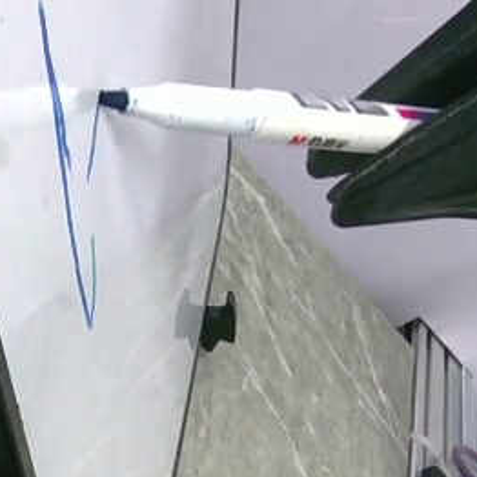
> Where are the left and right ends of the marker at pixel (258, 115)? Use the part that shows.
(99, 97) and (429, 135)
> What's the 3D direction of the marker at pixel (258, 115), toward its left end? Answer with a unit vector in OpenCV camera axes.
(-0.84, -0.06, -0.54)
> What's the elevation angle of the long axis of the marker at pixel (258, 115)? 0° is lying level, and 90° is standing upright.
20 degrees.
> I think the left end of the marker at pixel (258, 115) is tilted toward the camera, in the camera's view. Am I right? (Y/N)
Y
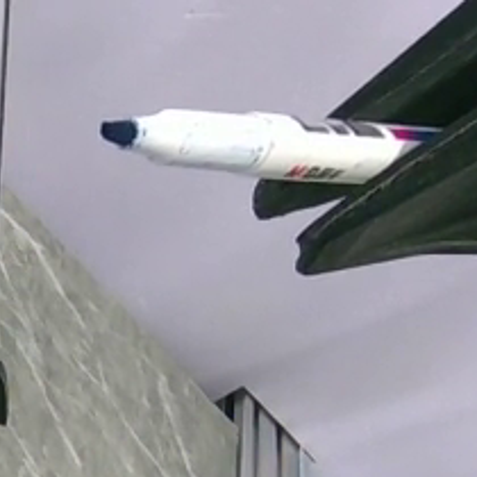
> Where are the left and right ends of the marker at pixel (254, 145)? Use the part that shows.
(100, 131) and (427, 160)
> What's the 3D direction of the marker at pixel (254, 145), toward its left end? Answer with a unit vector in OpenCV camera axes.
(-0.59, -0.05, -0.81)
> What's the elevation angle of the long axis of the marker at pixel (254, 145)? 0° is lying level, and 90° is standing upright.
13 degrees.
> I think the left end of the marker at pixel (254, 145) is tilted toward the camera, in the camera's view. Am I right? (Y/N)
Y
